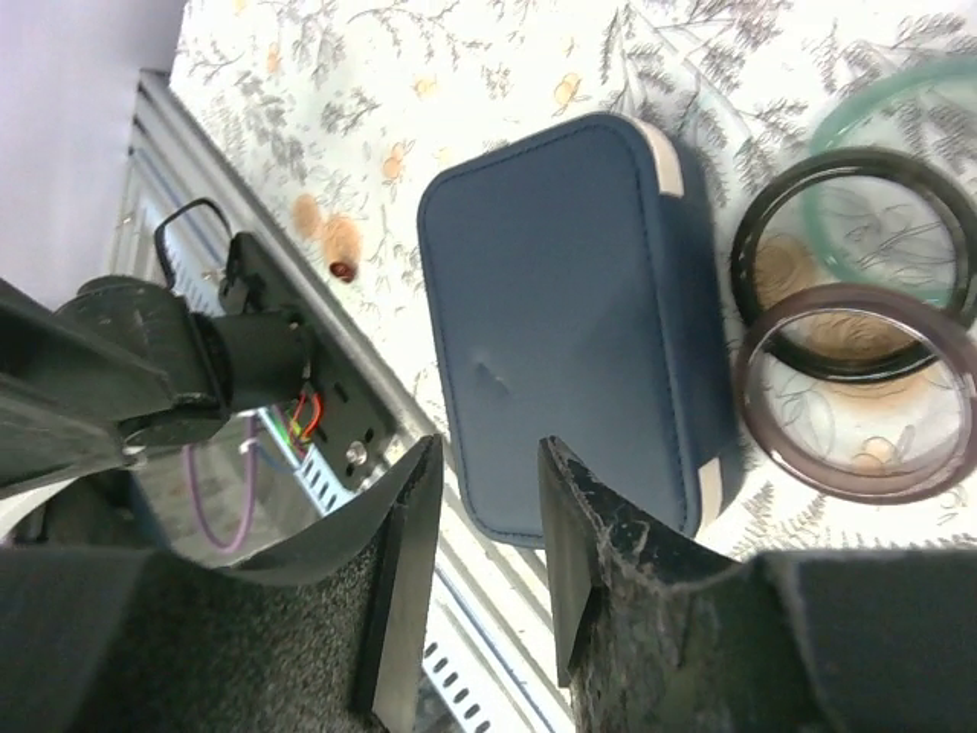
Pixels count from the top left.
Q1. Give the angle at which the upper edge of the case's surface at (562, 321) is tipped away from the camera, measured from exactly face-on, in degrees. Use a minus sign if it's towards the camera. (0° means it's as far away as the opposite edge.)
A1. -5

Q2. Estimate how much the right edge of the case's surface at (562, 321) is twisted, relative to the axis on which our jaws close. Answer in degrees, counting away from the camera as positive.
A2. -37

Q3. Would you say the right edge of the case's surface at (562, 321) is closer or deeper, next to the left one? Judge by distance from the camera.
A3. Closer.

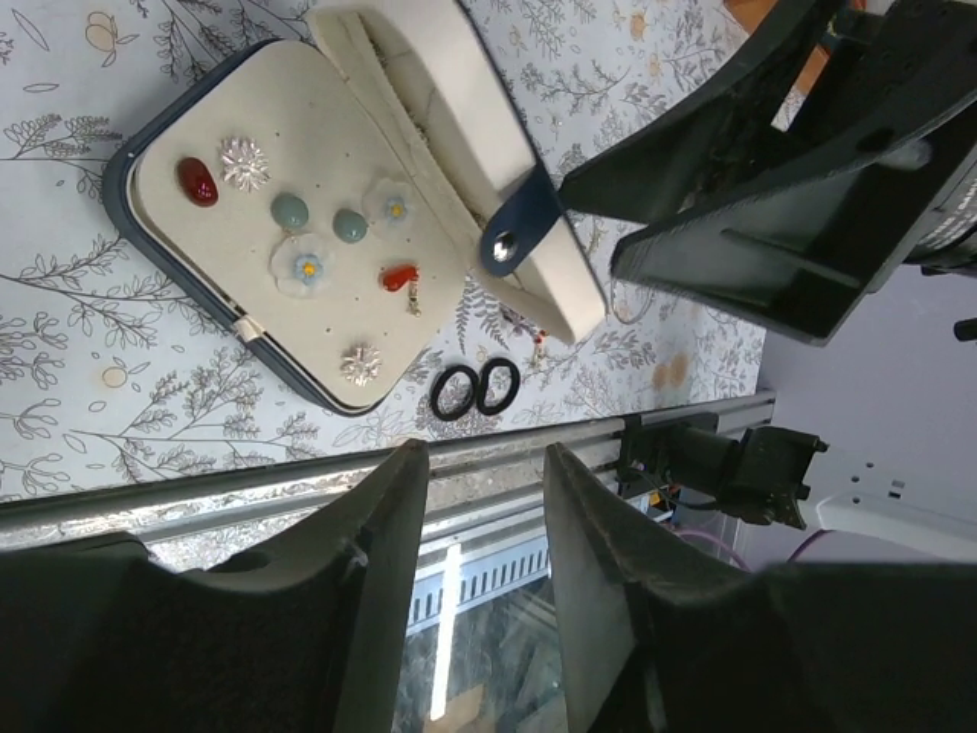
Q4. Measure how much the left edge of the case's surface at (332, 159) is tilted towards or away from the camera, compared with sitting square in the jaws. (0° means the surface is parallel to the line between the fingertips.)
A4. Towards by 44 degrees.

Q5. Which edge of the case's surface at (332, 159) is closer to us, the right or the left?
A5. Left.

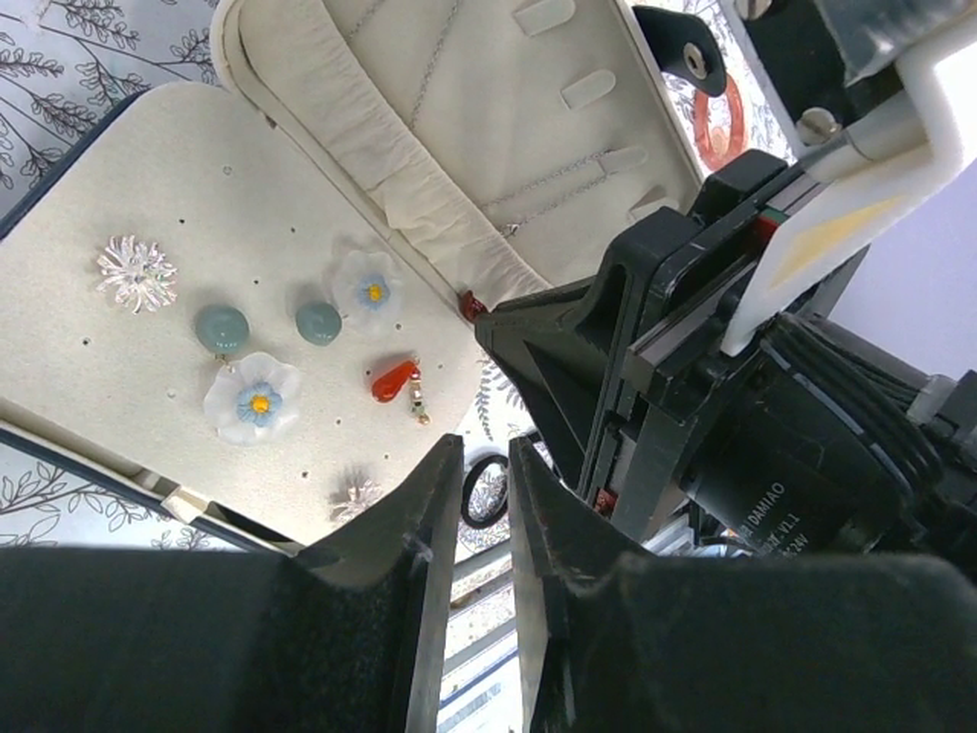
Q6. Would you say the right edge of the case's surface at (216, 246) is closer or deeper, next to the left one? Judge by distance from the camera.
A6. Deeper.

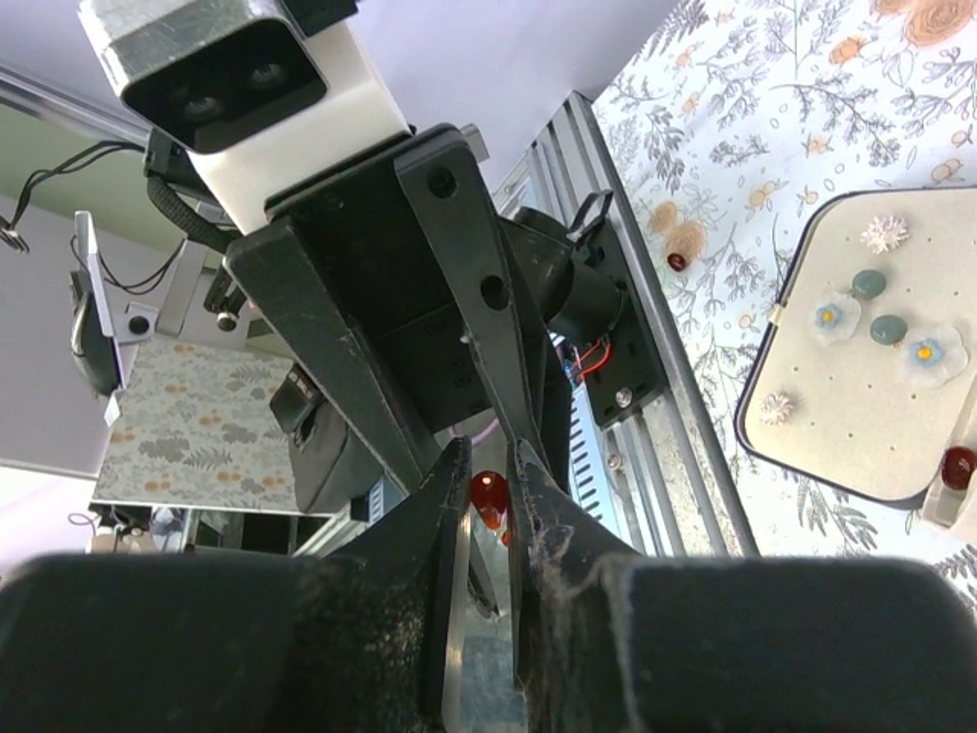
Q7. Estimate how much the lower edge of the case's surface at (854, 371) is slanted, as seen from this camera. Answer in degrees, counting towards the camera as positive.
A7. 18

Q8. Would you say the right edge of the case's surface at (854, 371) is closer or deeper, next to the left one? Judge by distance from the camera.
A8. Closer.

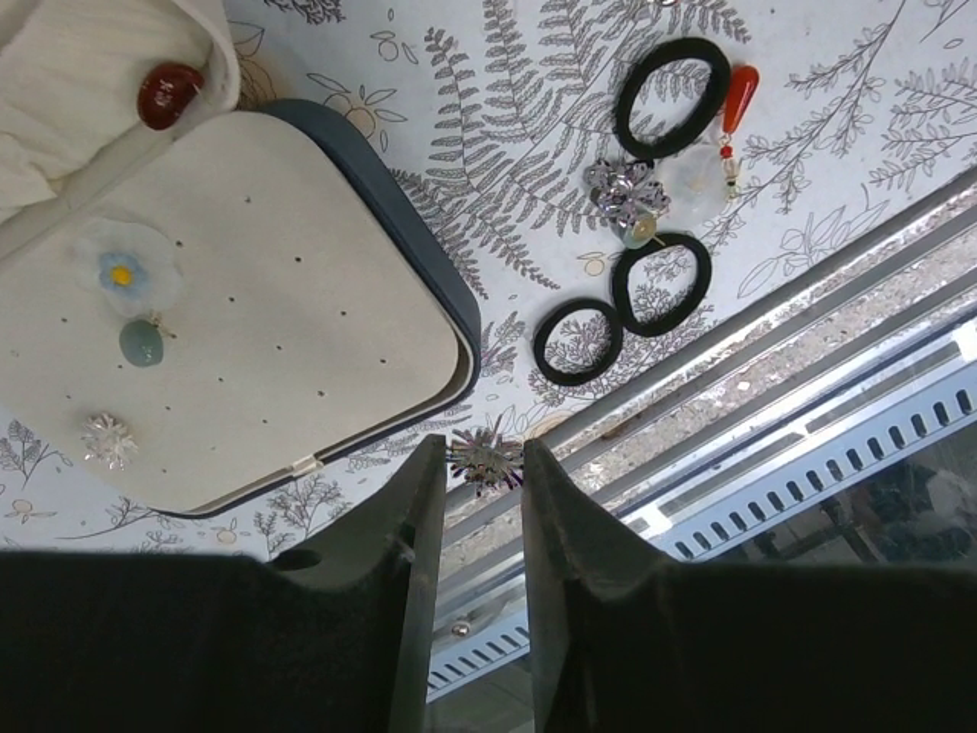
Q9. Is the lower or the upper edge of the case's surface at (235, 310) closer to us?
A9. Upper.

